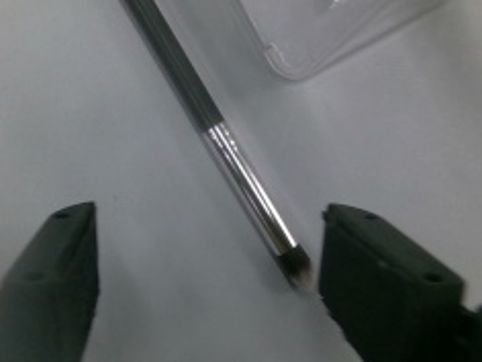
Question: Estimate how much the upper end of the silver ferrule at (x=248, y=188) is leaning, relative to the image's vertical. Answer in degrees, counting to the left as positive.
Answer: 30

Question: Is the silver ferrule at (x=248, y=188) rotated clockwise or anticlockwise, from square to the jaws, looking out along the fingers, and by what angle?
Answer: 32 degrees anticlockwise

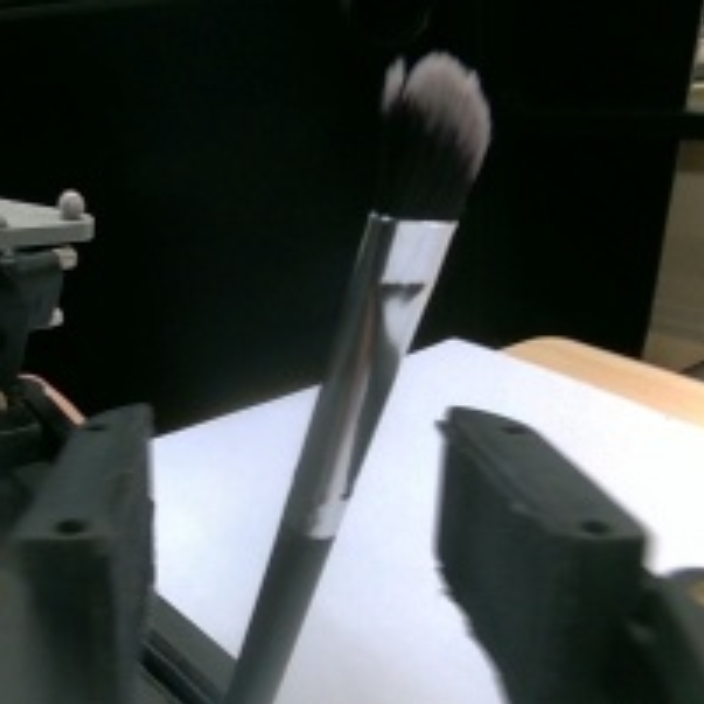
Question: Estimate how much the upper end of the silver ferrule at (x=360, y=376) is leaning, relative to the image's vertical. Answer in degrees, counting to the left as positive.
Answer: -19

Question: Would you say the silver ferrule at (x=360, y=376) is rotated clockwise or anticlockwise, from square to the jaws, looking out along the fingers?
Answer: Clockwise

